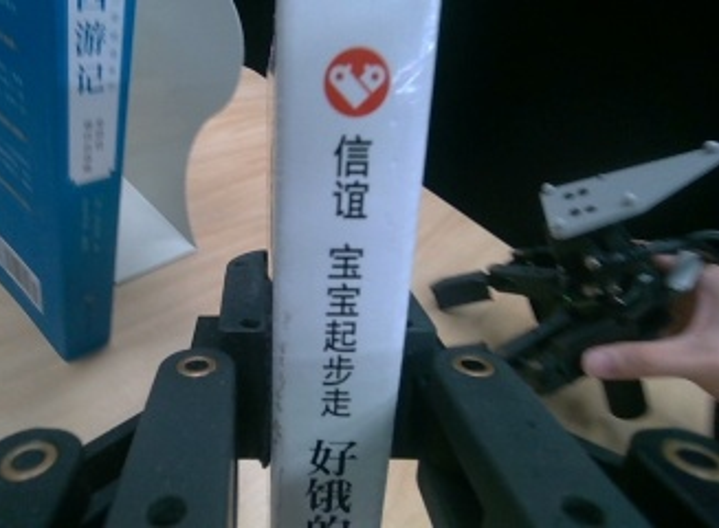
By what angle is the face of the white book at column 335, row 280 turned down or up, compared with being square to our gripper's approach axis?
0 degrees
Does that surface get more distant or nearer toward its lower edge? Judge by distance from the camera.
more distant
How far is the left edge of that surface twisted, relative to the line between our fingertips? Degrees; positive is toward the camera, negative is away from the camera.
-2
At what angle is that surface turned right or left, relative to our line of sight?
right by 7 degrees
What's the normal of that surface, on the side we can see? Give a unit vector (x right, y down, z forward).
[0.17, 0.30, -0.94]
